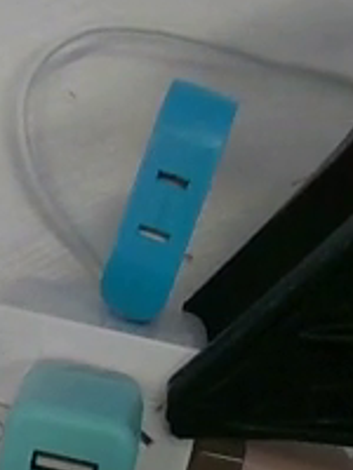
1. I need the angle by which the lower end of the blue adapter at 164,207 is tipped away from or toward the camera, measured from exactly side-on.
2° away
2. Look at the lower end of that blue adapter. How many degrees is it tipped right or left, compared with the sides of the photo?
20° left
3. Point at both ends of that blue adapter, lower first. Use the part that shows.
123,320 and 208,88
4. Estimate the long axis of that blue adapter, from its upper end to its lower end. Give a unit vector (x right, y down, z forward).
[-0.34, 0.94, 0.07]
